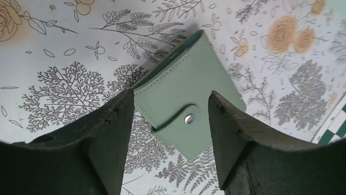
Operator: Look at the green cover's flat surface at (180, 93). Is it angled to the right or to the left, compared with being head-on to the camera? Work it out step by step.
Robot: Normal (right, down, forward): [0.48, 0.45, -0.76]
Result: Right
